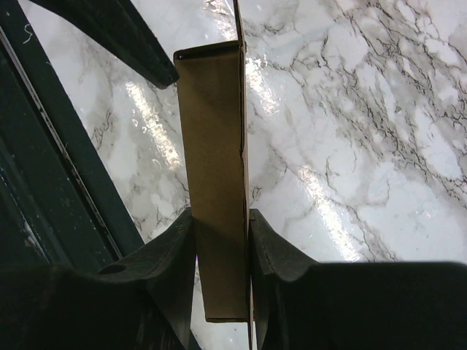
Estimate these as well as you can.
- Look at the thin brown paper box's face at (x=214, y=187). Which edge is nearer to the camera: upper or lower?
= the upper edge
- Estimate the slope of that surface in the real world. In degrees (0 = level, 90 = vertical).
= 17 degrees
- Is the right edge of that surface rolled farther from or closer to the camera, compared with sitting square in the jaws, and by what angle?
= 6 degrees closer to the camera
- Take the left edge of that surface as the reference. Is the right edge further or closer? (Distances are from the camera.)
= closer
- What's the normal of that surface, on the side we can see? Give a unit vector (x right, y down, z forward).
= [-0.11, 0.35, -0.93]
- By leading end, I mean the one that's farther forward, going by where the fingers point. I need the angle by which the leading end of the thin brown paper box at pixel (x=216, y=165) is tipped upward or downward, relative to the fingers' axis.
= 61 degrees upward
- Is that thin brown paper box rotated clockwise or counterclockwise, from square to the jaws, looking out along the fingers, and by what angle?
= 2 degrees counterclockwise
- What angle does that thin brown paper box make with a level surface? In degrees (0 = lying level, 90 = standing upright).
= 17 degrees
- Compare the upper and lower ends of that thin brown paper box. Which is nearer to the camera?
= the upper end
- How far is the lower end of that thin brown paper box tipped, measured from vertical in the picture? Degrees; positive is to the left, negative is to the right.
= -4
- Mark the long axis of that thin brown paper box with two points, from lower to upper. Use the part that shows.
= (x=226, y=323) and (x=206, y=1)
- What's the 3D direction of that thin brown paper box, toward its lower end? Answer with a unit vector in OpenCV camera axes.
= [0.04, 0.93, 0.35]
